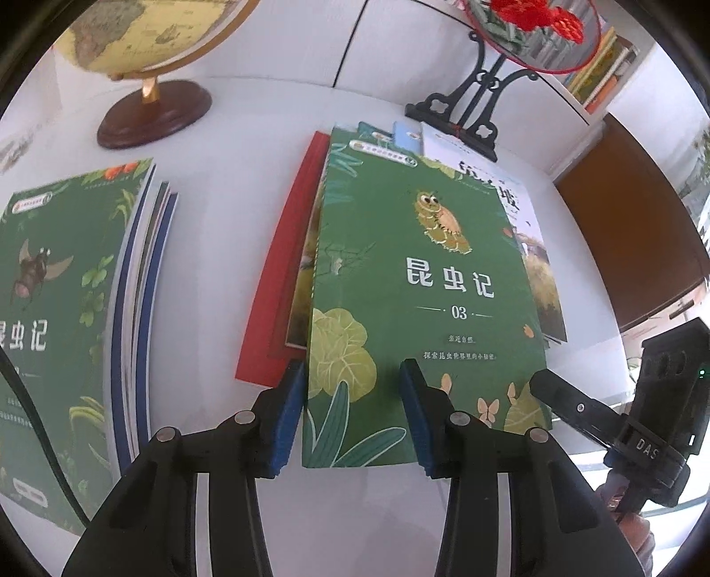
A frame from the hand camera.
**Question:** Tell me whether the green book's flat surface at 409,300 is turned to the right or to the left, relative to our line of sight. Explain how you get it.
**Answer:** Normal (right, down, forward): (0.29, -0.42, -0.86)
Result: right

